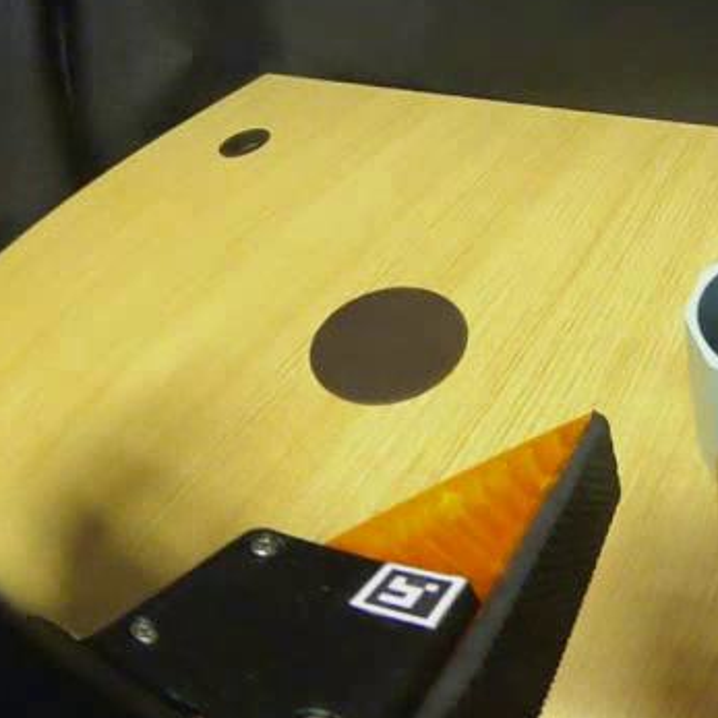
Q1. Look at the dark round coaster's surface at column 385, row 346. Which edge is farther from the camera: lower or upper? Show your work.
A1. Normal (right, down, forward): x=-0.37, y=-0.62, z=-0.69
Result: upper

